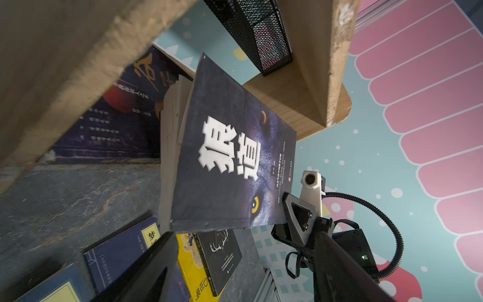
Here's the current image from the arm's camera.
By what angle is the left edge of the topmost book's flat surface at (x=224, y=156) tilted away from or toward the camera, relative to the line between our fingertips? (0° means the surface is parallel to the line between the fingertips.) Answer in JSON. {"direction": "toward", "degrees": 53}
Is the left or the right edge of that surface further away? The right edge.
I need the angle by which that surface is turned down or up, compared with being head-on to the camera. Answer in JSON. {"direction": "up", "degrees": 3}
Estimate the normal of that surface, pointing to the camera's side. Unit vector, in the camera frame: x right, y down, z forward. x=0.80, y=-0.06, z=-0.60
